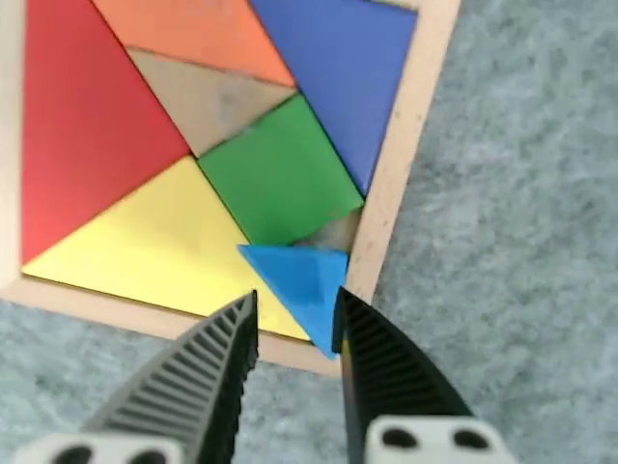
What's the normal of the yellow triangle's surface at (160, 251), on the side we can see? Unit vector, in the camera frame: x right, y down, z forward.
(-0.04, 0.33, -0.94)
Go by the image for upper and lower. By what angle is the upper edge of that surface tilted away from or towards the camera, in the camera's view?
towards the camera by 23 deg
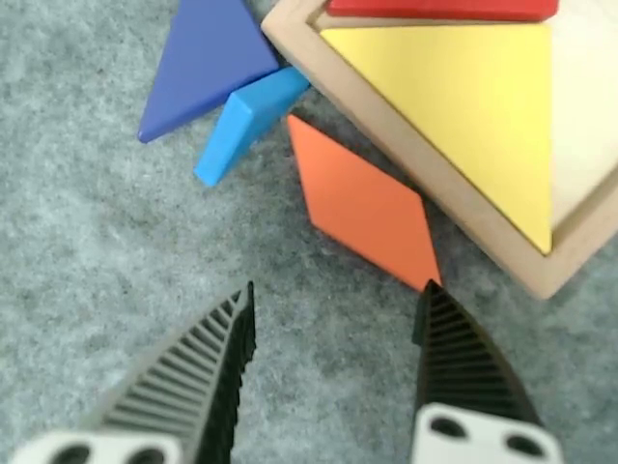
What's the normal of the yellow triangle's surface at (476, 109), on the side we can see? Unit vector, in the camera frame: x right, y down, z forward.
(0.02, -0.07, -1.00)
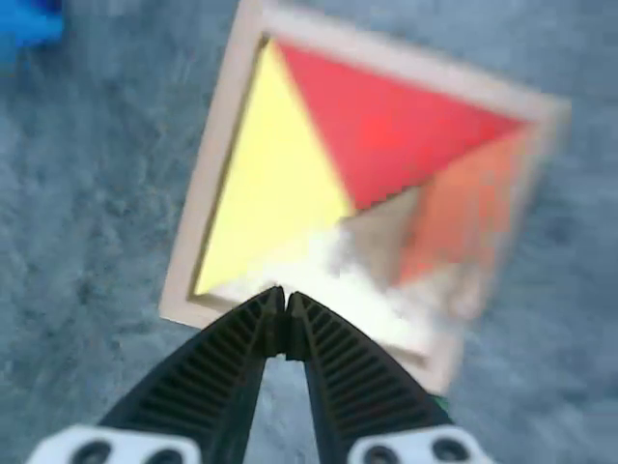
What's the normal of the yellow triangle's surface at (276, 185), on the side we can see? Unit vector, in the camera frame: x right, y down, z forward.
(-0.03, 0.23, -0.97)
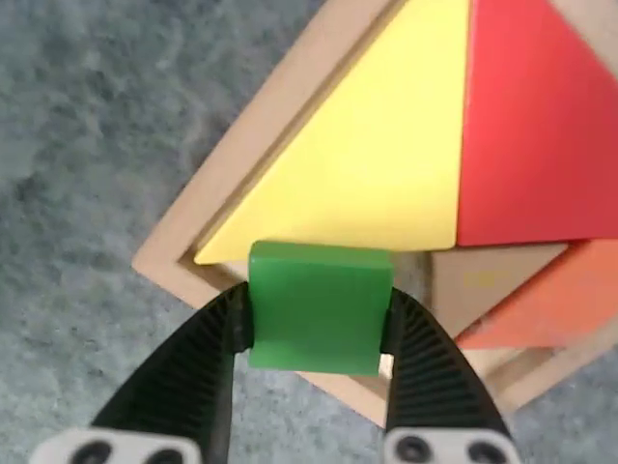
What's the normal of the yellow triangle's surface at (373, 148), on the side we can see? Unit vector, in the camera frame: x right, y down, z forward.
(-0.05, 0.44, -0.90)
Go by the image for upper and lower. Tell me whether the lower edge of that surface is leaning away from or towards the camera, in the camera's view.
away from the camera
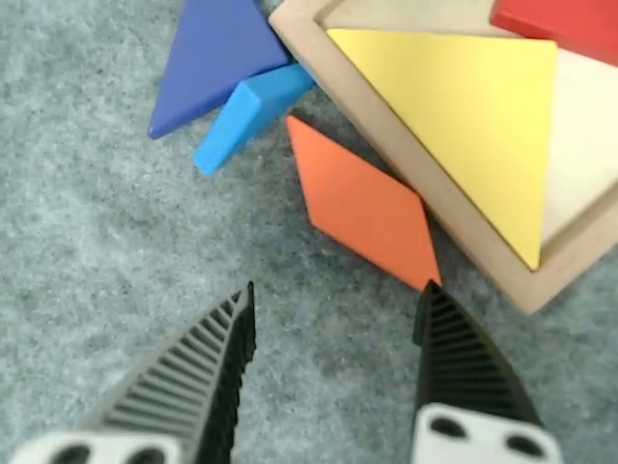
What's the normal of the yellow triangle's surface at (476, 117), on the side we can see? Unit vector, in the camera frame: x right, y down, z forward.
(-0.02, 0.06, -1.00)
